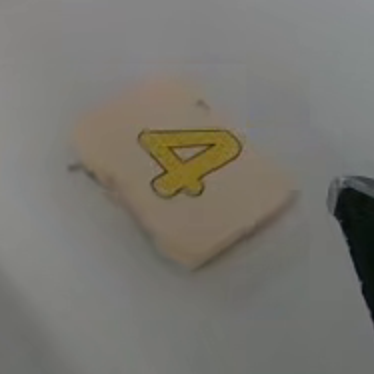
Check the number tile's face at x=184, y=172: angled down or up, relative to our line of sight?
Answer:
up
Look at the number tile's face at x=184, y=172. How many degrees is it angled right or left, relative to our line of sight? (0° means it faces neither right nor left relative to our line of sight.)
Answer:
right by 16 deg
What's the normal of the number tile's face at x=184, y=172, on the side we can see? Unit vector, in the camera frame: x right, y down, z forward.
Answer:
(0.24, -0.53, -0.81)
